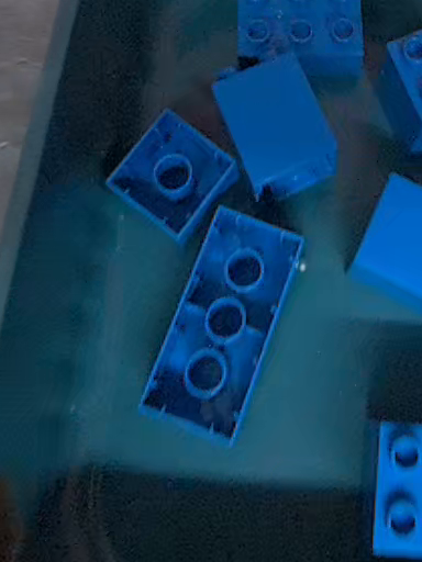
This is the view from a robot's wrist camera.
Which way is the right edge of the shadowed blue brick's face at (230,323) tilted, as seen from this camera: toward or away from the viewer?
Toward
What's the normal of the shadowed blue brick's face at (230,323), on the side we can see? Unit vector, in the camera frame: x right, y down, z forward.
(-0.22, -0.15, -0.96)
